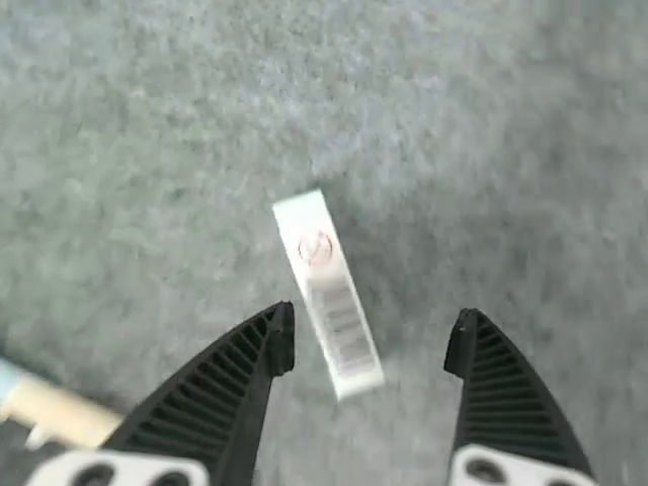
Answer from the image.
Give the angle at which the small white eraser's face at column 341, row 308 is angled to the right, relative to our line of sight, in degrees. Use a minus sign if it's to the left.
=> 9
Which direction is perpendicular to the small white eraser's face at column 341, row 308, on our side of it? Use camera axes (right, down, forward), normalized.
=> x=0.11, y=-0.07, z=-0.99
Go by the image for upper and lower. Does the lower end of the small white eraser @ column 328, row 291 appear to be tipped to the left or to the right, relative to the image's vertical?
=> to the right
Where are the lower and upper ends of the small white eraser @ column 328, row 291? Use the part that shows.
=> column 365, row 391 and column 293, row 196
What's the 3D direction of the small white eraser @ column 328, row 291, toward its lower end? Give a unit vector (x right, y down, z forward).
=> x=0.35, y=0.94, z=-0.01
